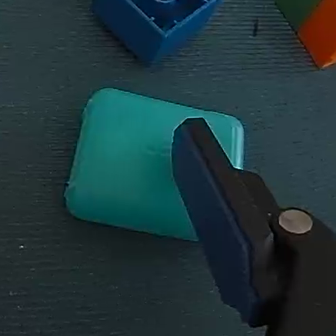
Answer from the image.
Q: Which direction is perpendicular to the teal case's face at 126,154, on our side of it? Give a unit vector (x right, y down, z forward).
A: [0.25, -0.31, -0.92]
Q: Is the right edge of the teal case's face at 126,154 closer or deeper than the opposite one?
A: Deeper.
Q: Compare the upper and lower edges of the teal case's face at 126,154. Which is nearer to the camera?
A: Lower.
